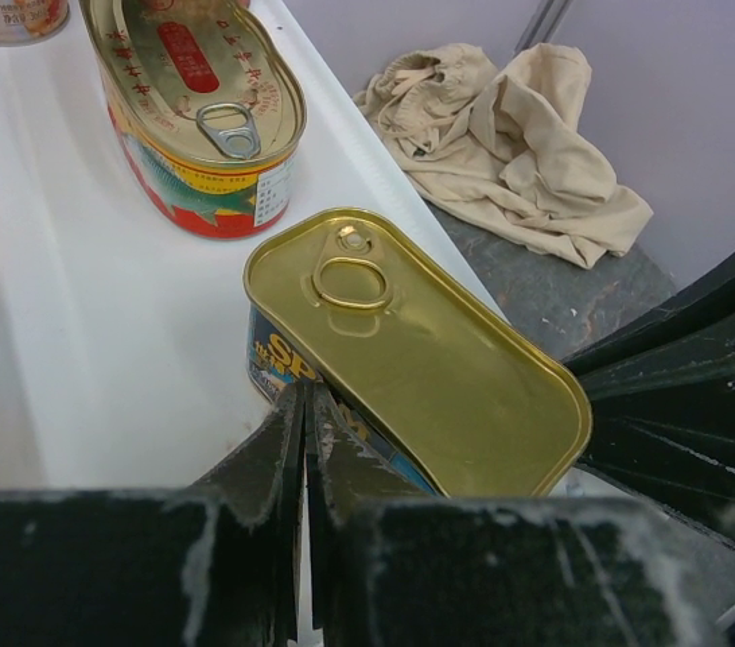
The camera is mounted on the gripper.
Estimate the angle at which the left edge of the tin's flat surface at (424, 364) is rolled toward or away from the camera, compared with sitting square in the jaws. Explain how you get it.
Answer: Normal (right, down, forward): [0.18, -0.56, -0.81]
Line between the fingertips: [0.99, -0.01, 0.11]
Result: toward by 6°
